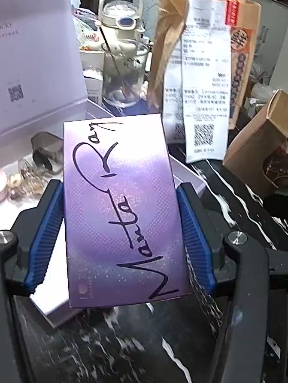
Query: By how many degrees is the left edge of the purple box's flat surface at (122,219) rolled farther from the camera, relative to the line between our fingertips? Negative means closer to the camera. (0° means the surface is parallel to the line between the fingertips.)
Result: 0
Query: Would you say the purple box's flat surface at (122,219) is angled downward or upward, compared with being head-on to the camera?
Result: upward
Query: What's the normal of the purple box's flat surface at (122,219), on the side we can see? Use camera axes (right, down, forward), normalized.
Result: [0.11, -0.27, -0.96]
